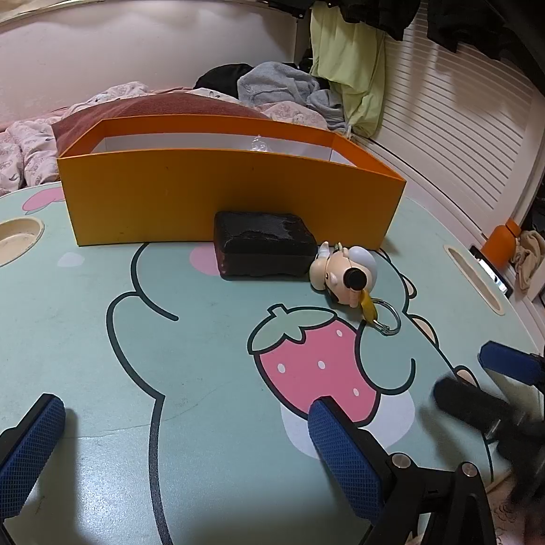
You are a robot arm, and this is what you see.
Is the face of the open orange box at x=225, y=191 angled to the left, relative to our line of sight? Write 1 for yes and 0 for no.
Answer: 0
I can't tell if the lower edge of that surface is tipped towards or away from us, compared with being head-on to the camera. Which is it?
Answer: away
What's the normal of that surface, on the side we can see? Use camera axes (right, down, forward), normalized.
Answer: [0.23, 0.68, -0.70]
